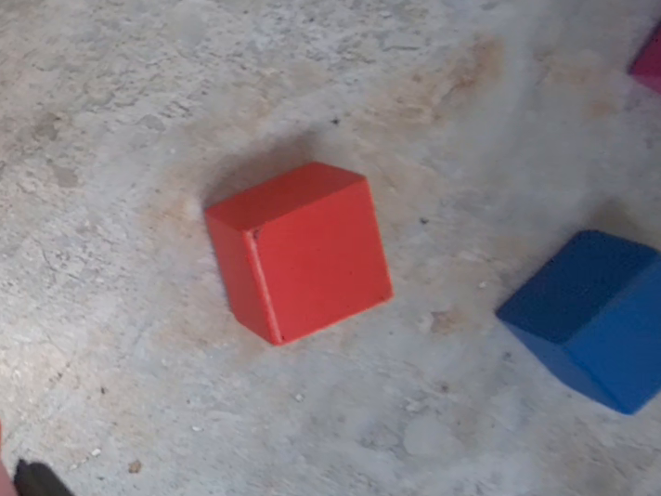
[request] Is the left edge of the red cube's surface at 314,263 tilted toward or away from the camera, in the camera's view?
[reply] Toward.
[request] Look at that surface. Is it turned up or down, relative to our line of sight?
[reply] Down.
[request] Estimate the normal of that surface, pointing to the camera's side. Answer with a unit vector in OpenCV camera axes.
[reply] [0.65, 0.32, -0.69]
